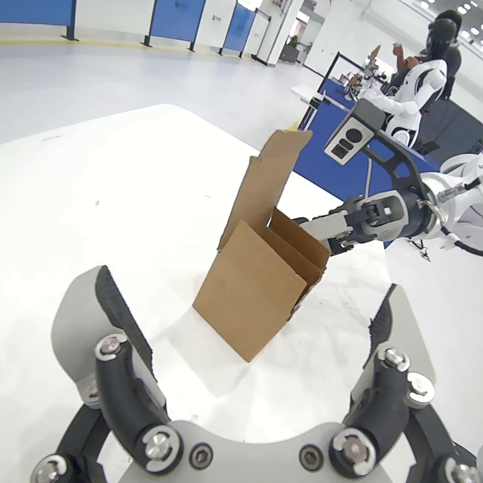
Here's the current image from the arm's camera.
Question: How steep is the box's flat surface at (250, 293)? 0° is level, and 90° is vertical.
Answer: 80°

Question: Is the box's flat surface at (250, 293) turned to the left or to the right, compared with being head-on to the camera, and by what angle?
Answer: 31° to the left

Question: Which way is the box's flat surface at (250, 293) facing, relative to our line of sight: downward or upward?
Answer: downward

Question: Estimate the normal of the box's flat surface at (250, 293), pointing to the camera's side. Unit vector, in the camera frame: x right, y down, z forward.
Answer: [-0.52, 0.18, -0.84]

